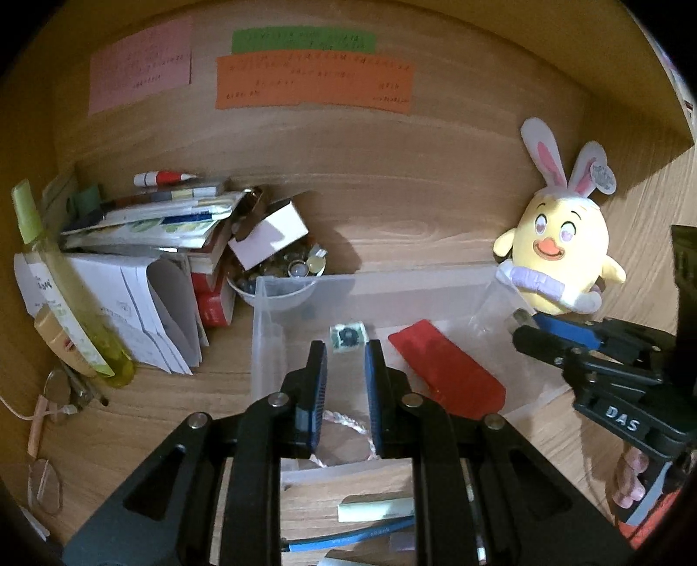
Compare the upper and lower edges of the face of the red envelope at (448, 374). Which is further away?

The upper edge

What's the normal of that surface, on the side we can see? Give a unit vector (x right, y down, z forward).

x=-0.11, y=-0.86, z=-0.49

